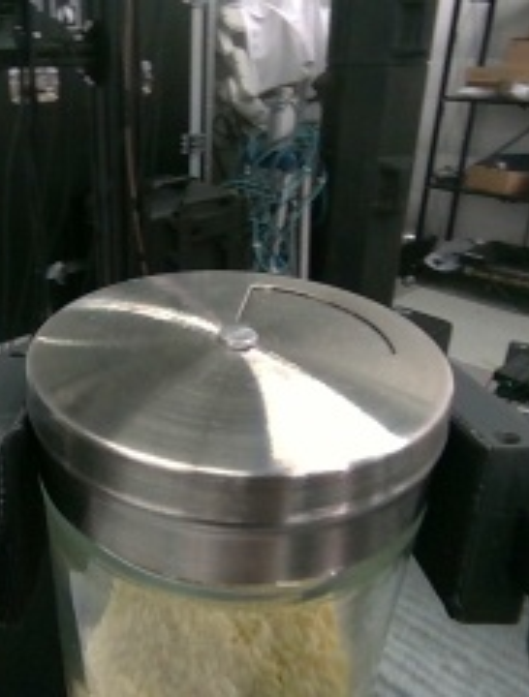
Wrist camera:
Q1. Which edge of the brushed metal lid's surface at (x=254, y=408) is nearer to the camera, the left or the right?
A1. left

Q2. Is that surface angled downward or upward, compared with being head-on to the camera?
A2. up

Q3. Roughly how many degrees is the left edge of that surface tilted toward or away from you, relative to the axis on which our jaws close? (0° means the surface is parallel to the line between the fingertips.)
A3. 0°

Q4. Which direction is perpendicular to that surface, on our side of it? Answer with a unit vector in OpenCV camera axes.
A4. [0.10, -0.86, -0.50]

